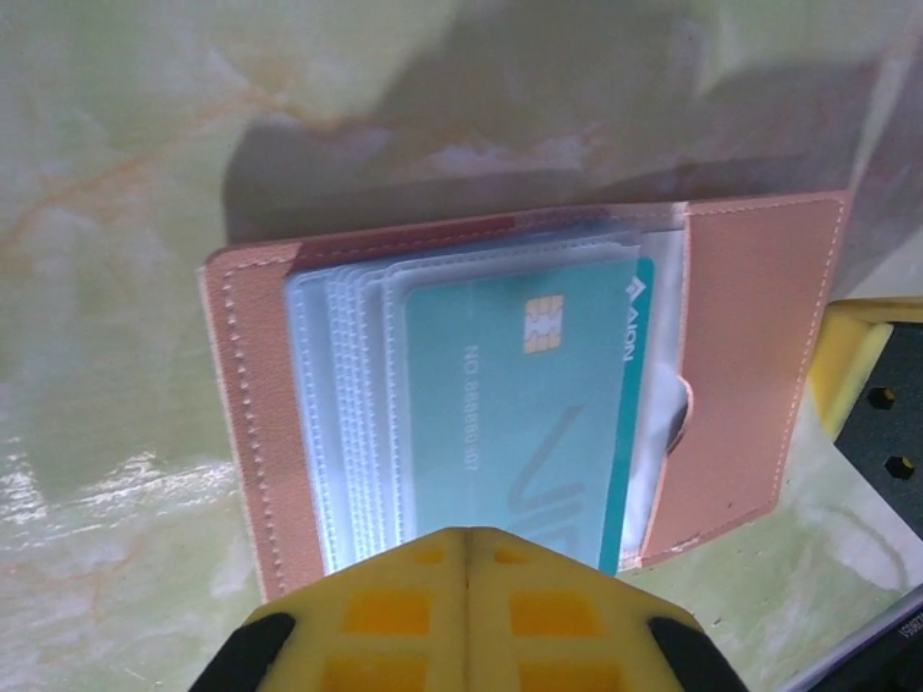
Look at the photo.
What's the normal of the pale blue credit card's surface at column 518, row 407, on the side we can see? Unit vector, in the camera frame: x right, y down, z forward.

[0.47, 0.32, -0.82]

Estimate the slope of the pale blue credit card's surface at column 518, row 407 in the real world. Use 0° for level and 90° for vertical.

1°.

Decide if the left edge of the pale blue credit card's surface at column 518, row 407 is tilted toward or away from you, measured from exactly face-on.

Toward.

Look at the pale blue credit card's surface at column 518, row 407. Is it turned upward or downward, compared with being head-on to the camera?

Down.

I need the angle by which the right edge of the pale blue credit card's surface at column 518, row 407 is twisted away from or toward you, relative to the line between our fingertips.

Away by 29°.

